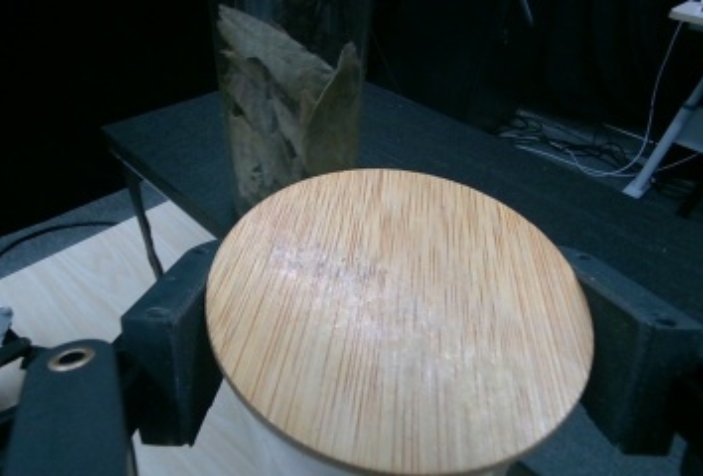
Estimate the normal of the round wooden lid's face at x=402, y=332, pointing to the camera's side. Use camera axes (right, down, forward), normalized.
[0.06, -0.71, -0.70]
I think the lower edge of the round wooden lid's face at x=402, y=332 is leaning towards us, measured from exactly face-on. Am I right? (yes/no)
yes
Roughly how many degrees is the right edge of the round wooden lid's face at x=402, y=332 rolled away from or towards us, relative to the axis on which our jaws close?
away from us by 3°
